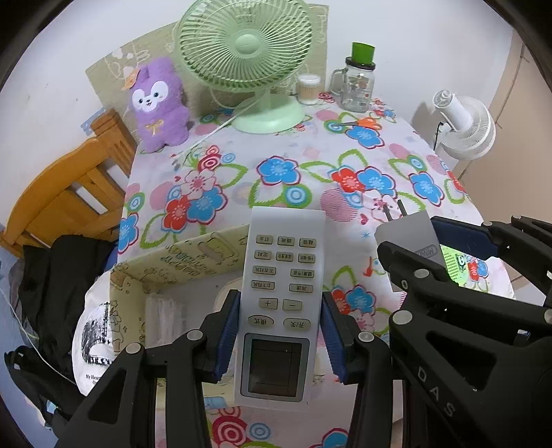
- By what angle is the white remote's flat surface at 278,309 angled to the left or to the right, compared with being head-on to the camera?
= 4° left.
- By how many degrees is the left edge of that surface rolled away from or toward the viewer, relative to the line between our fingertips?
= 5° away.
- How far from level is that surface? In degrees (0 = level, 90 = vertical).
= 11°.
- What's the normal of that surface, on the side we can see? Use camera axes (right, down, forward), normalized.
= x=-0.07, y=-0.34, z=-0.94
